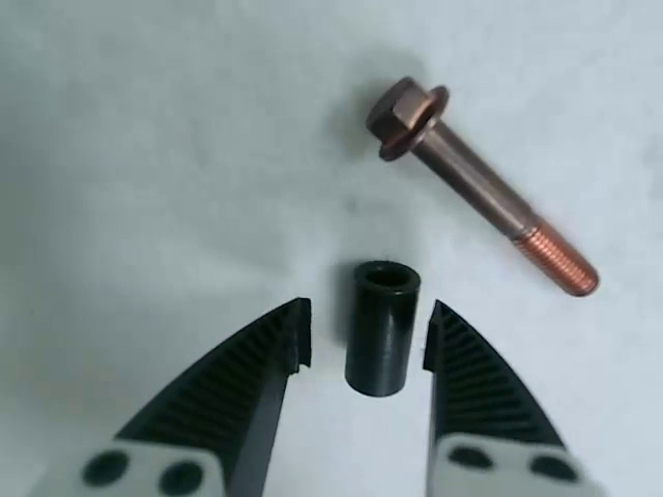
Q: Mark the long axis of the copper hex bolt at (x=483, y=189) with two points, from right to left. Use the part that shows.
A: (x=592, y=292) and (x=384, y=93)
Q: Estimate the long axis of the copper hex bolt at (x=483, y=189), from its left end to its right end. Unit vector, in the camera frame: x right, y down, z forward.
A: [0.75, 0.58, 0.31]
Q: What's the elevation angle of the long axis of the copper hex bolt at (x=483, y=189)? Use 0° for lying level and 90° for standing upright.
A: 4 degrees
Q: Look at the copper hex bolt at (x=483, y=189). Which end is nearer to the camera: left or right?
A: the left end
